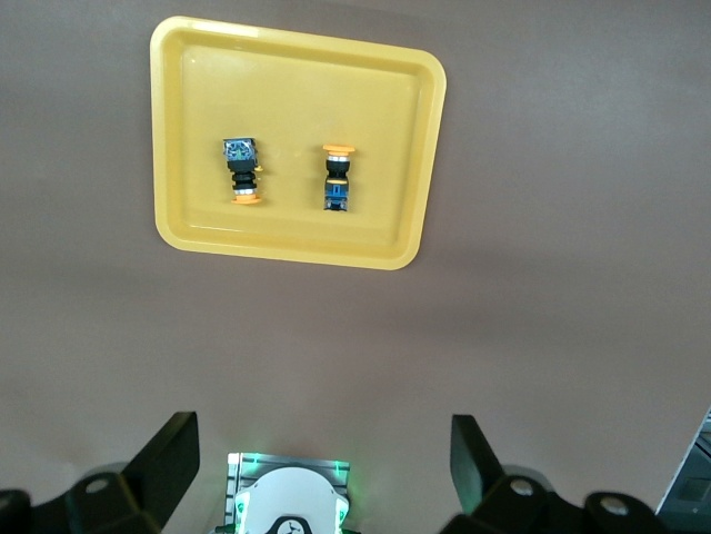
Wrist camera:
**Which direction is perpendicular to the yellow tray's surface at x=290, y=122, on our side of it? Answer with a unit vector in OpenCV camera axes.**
x=0.05, y=0.33, z=-0.94

